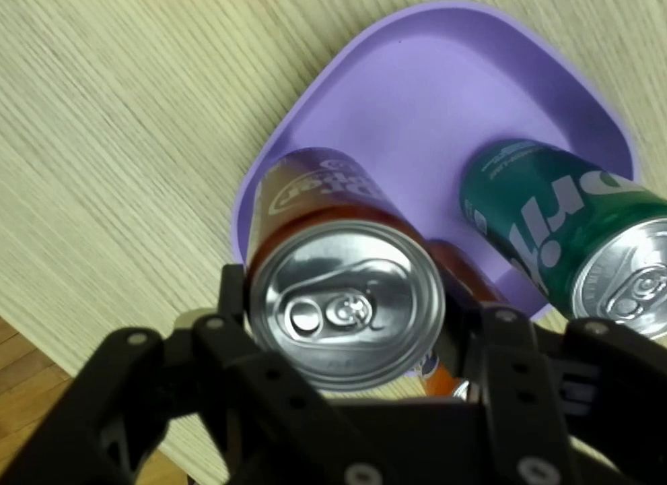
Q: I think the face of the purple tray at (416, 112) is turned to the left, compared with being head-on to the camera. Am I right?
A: no
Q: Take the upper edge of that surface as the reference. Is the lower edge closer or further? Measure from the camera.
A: further
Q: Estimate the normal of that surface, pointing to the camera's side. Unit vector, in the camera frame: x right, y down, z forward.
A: [0.10, 0.46, -0.88]
